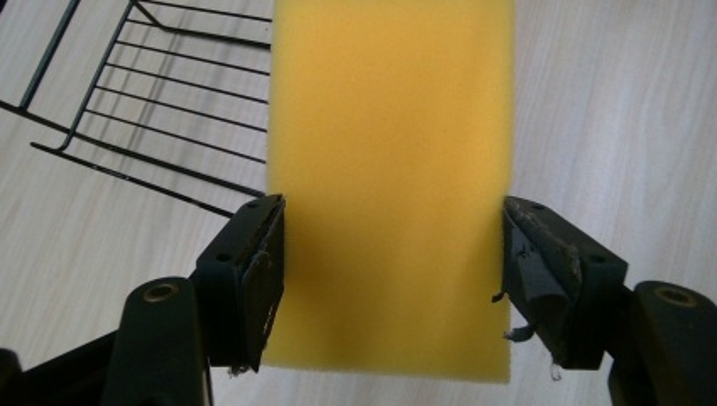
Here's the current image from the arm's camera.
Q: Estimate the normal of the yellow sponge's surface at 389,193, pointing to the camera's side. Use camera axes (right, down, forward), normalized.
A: (-0.08, -0.06, -1.00)
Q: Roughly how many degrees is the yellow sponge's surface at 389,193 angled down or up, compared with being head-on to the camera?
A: Up by 5 deg.
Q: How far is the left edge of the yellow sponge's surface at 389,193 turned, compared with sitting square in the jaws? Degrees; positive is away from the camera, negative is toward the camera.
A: 4
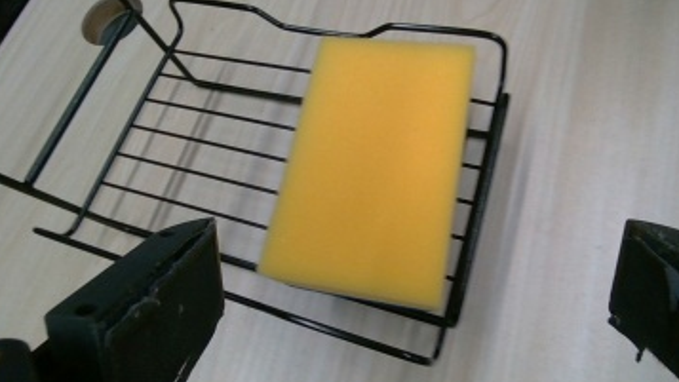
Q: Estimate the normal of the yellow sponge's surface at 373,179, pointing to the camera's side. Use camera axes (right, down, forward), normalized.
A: (-0.21, -0.36, -0.91)
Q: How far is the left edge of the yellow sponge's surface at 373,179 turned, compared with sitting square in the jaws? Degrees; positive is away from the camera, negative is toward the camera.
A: 7
